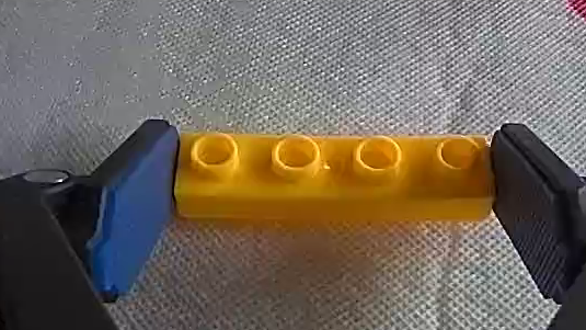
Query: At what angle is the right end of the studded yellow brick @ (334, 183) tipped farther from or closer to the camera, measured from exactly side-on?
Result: 0°.
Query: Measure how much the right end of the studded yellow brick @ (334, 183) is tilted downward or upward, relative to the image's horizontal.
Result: Downward by 1°.
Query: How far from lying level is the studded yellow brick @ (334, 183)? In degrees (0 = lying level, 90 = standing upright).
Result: 2°.
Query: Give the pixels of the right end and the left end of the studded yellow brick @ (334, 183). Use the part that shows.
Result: (494, 181) and (174, 178)
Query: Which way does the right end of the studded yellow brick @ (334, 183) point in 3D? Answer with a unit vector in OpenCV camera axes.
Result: [1.00, 0.02, -0.04]
